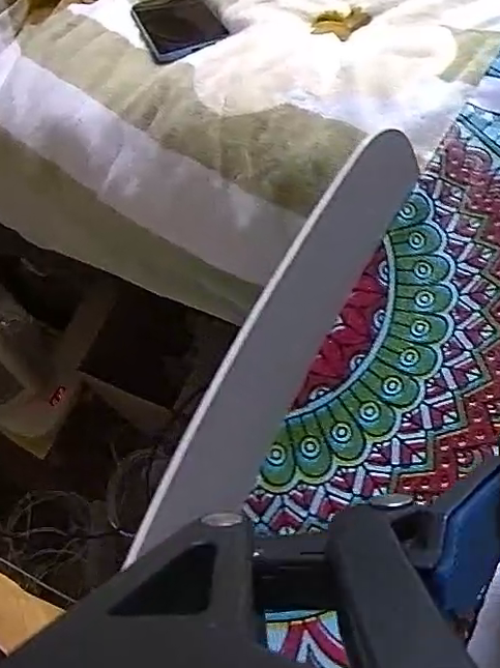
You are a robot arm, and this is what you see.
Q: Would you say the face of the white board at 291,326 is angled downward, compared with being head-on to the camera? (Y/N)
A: Y
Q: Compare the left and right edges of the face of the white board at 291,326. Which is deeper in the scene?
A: right
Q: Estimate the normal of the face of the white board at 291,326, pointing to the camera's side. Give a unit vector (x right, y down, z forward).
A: (0.76, 0.25, -0.60)
